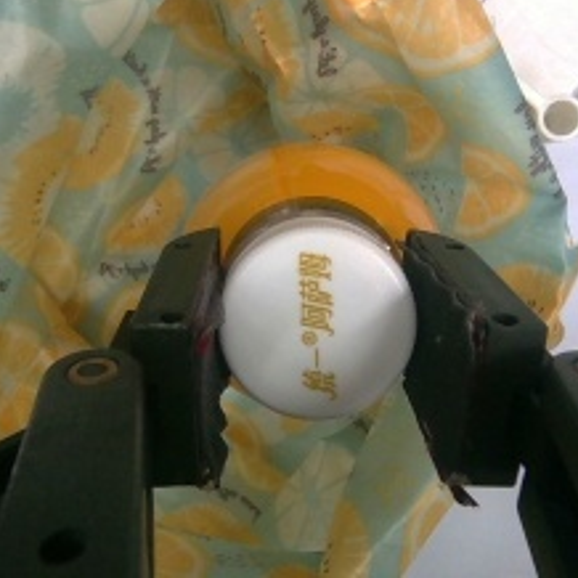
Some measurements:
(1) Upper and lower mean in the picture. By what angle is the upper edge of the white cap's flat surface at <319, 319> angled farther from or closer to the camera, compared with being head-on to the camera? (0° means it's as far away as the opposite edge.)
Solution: 17 degrees closer
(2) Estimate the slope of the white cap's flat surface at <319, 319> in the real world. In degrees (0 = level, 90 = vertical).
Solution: 4 degrees
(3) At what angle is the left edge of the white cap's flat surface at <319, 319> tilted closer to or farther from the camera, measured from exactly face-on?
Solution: 3 degrees closer
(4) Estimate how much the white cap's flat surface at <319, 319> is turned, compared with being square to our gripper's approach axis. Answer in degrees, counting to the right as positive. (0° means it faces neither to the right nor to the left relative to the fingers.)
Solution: -3
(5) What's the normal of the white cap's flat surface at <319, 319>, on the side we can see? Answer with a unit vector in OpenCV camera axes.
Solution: x=-0.01, y=0.24, z=-0.97
